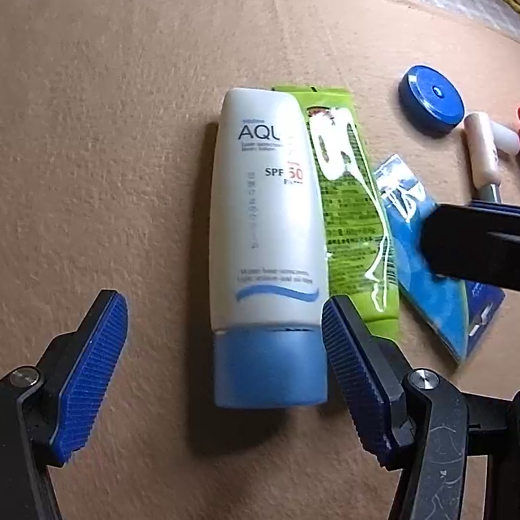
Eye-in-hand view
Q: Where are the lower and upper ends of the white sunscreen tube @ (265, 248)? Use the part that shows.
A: (270, 408) and (256, 87)
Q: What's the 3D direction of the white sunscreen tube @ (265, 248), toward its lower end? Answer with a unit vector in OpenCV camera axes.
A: (0.04, 0.95, -0.31)
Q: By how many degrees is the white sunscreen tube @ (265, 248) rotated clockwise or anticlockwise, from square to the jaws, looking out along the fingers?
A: 0 deg
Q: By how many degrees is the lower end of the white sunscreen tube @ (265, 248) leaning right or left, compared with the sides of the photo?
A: 3 deg right
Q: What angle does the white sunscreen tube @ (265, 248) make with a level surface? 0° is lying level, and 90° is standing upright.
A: 2 deg
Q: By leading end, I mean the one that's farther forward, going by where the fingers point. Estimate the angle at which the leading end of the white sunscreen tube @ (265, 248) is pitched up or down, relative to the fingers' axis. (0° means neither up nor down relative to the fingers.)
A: 47 deg up
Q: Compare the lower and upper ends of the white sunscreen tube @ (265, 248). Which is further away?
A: upper
